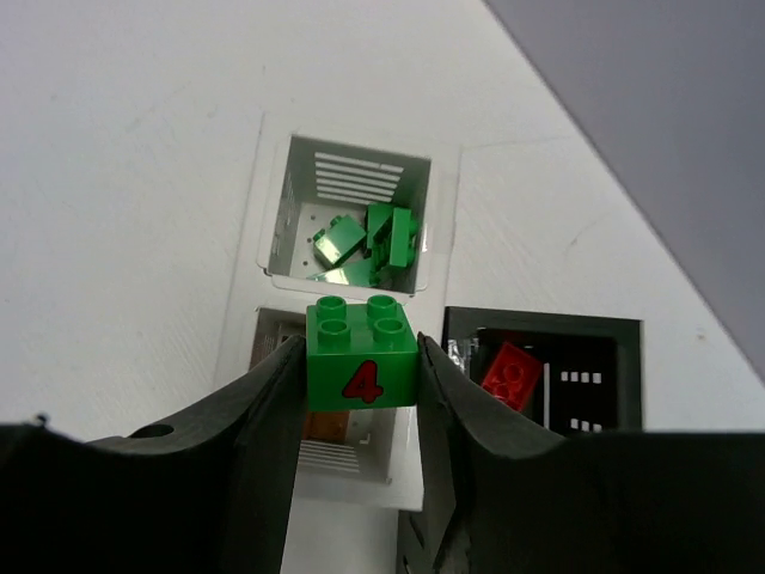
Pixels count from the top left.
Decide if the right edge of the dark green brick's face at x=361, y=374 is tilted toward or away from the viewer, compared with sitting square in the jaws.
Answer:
Away
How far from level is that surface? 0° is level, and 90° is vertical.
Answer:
31°
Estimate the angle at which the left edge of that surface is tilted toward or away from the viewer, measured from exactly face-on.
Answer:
7° toward
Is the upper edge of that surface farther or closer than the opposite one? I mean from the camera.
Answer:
Closer
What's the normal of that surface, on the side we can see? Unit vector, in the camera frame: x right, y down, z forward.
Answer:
x=0.14, y=0.37, z=-0.92
